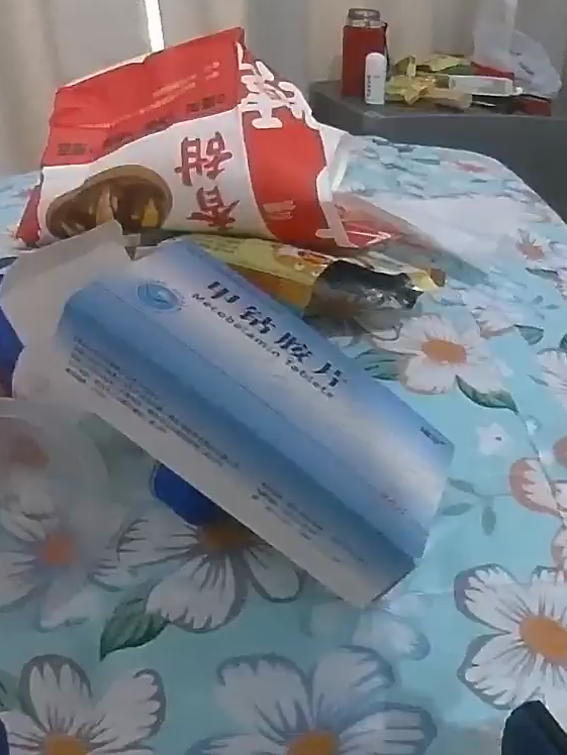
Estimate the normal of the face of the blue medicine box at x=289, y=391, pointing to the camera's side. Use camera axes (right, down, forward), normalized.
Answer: (0.47, -0.68, -0.56)
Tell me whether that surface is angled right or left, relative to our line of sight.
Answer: Right
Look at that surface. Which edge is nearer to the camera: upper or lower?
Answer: Lower
